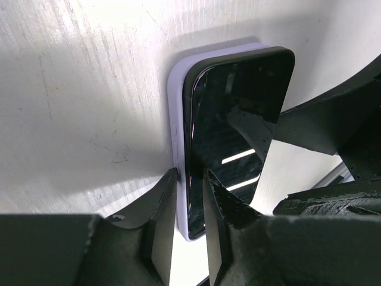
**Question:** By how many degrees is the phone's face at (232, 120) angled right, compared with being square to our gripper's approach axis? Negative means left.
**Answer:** 31

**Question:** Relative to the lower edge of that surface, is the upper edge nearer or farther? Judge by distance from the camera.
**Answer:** nearer

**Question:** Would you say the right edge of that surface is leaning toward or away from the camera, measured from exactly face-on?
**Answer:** away from the camera

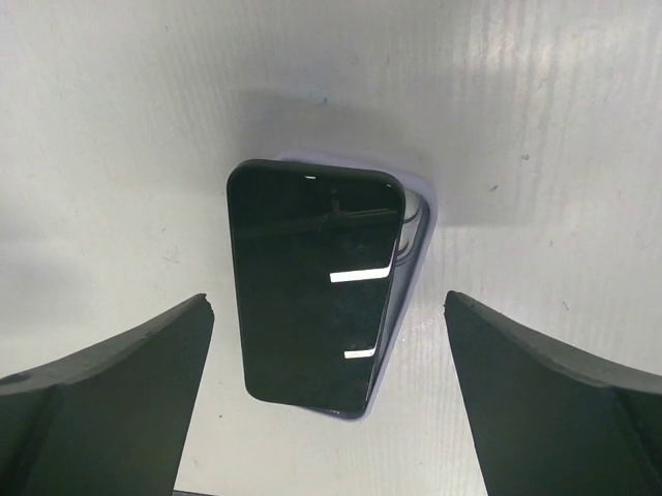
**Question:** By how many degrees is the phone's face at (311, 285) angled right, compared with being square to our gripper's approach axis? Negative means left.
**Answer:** -10

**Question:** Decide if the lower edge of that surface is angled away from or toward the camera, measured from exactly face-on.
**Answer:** away from the camera

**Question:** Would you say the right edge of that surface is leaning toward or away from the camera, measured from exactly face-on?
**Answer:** toward the camera

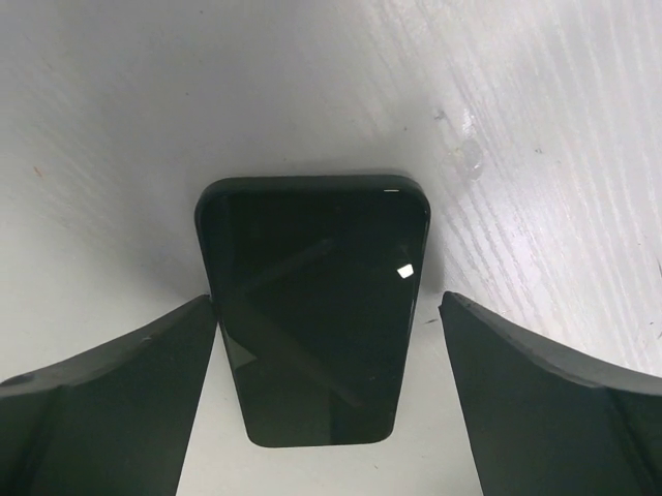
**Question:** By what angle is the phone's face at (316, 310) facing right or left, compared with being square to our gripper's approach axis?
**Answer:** right by 3 degrees

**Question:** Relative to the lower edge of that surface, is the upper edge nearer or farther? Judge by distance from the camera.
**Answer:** nearer

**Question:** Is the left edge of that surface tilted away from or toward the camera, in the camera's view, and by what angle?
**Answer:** toward the camera by 2 degrees

